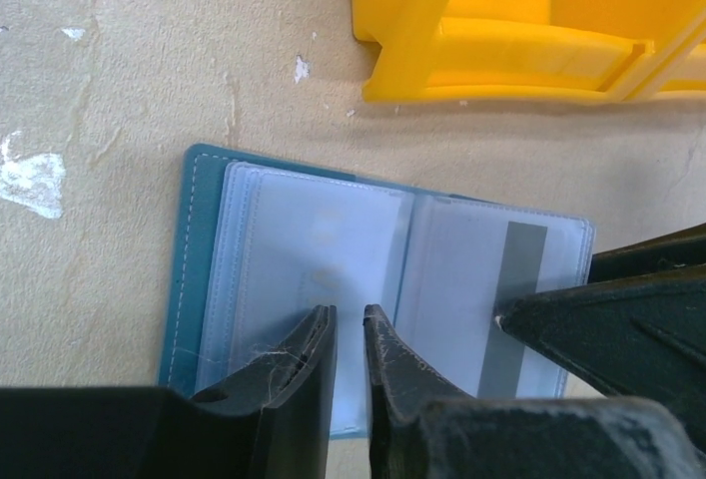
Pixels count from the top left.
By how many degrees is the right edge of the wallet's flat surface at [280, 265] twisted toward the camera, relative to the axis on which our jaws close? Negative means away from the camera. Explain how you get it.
Normal (right, down, forward): x=0.41, y=0.15, z=-0.90
Line between the fingertips: x=1.00, y=0.01, z=-0.03
Result: -26

